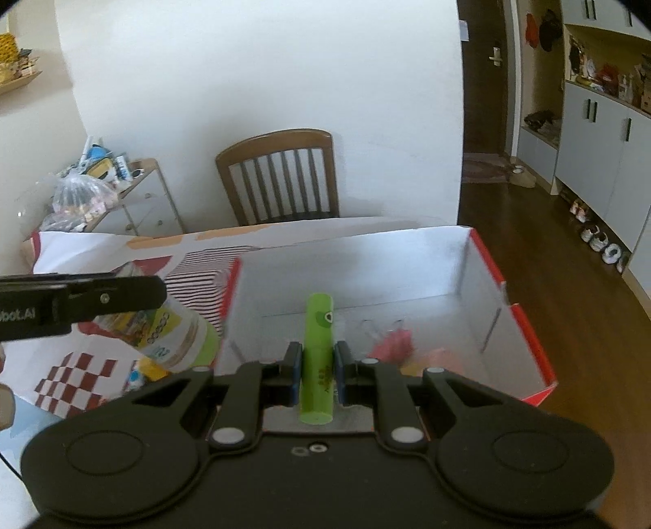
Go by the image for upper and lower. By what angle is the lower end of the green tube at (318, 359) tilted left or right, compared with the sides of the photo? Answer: Left by 3 degrees.
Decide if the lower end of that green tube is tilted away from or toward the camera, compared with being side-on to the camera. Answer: Toward.
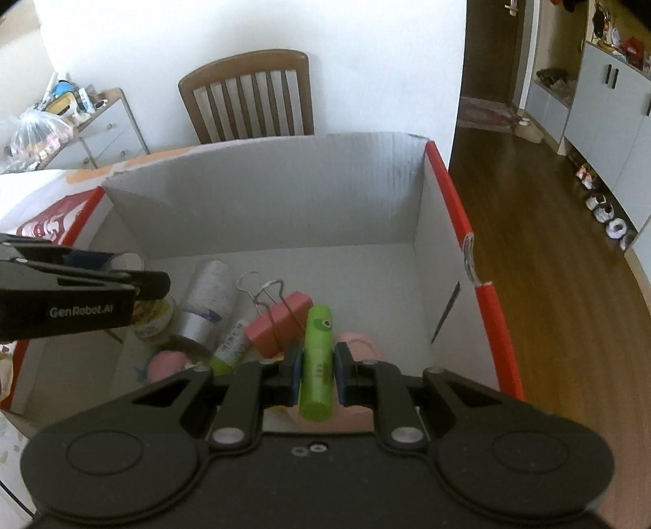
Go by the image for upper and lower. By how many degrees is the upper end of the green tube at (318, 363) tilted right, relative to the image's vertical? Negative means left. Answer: 4
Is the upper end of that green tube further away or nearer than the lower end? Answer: Further away.
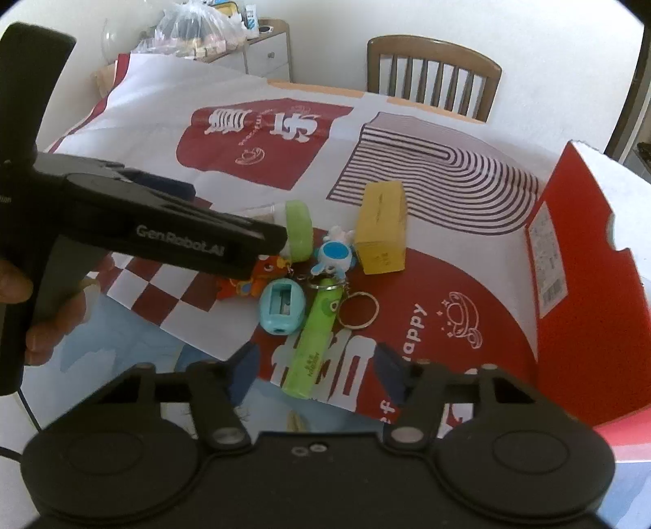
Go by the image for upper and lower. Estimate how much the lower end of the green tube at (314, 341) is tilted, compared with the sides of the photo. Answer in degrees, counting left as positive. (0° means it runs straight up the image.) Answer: 18
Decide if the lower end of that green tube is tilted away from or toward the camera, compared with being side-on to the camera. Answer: Toward.
